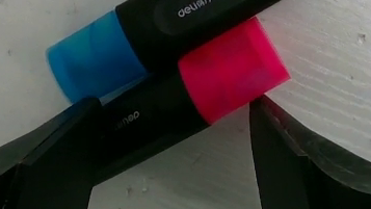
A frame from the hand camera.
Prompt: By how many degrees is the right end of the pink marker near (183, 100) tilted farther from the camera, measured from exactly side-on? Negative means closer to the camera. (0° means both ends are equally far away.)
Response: -13

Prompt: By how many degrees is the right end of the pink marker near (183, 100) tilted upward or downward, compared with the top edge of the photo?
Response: 31 deg up

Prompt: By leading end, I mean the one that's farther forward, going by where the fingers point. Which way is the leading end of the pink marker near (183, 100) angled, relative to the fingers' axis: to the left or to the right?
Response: Right

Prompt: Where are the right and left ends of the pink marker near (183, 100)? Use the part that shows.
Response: (274, 44) and (88, 158)

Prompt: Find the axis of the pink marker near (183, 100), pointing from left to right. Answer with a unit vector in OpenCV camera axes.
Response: x=0.84, y=-0.51, z=-0.20

